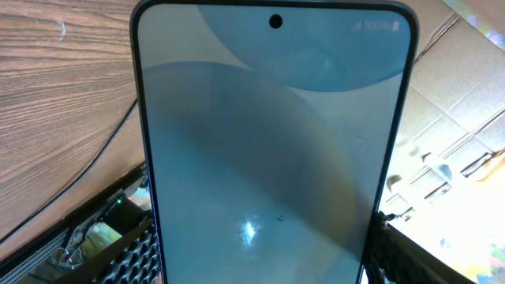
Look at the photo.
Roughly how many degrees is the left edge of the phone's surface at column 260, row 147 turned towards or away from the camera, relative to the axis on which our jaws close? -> 3 degrees away.
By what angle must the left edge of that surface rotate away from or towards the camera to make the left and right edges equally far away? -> Turn it 2 degrees towards the camera.
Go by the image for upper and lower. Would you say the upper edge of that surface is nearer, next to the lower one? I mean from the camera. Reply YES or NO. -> YES
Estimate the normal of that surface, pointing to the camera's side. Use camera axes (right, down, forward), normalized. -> (-0.06, 0.37, -0.93)
